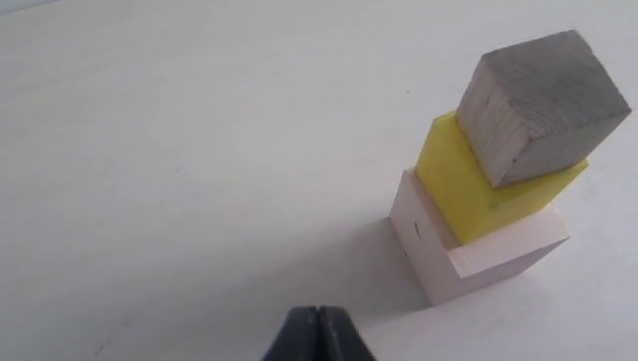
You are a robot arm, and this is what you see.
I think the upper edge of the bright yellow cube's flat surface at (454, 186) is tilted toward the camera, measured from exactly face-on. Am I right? yes
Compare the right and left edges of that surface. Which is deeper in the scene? left
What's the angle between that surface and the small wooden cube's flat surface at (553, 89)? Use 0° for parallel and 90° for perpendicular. 89 deg
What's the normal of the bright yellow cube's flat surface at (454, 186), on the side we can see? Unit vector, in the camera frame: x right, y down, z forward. x=-0.91, y=0.37, z=-0.21
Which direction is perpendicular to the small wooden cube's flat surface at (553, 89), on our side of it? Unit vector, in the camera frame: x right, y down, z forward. x=0.01, y=-0.44, z=-0.90
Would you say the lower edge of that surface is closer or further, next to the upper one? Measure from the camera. closer
